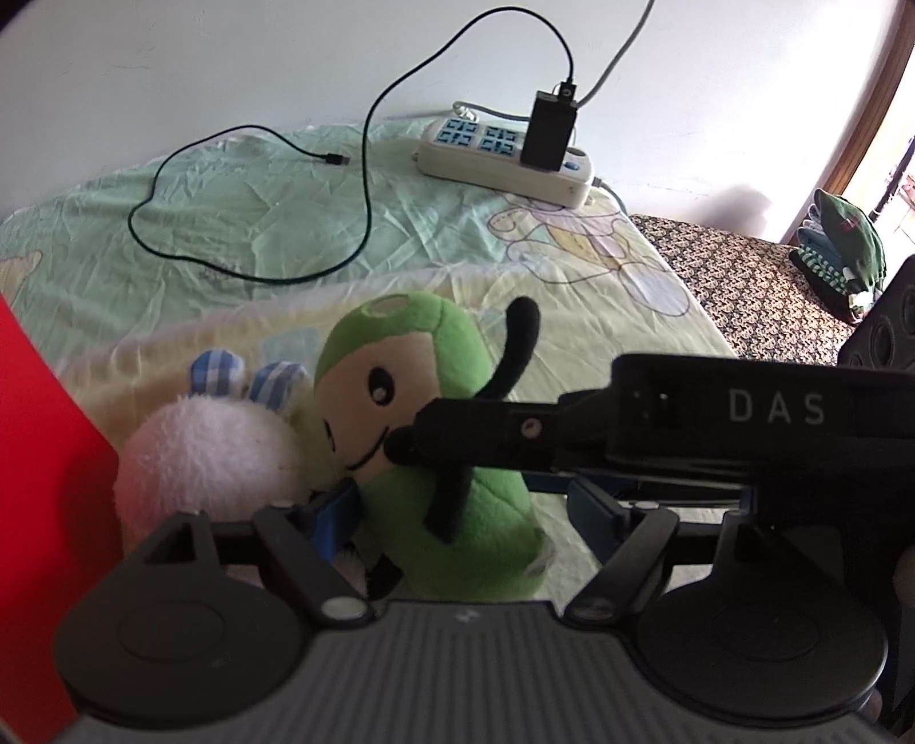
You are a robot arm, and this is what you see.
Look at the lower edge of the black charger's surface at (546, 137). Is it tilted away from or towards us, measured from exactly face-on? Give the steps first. Normal (right, down, forward): (-0.16, 0.78, -0.61)
Result: Away.
